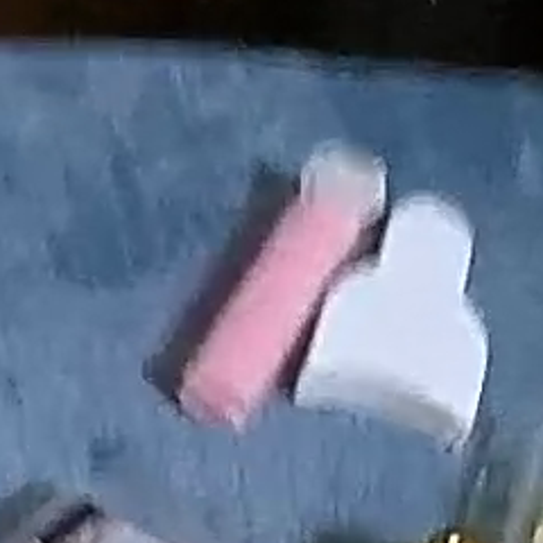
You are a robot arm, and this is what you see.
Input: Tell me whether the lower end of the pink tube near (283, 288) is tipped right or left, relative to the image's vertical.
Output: Left
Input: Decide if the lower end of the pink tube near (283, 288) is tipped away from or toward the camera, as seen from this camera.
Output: Toward
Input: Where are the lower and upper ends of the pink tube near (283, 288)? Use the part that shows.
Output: (198, 421) and (367, 155)
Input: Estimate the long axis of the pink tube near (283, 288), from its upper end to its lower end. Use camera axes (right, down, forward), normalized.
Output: [-0.44, 0.68, -0.59]
